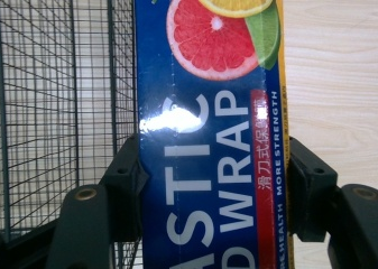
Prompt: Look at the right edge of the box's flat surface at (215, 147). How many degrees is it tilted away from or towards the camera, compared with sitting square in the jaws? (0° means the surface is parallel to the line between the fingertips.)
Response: 3 degrees towards the camera.

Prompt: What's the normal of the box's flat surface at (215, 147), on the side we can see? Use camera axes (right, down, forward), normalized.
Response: x=-0.03, y=-0.05, z=-1.00

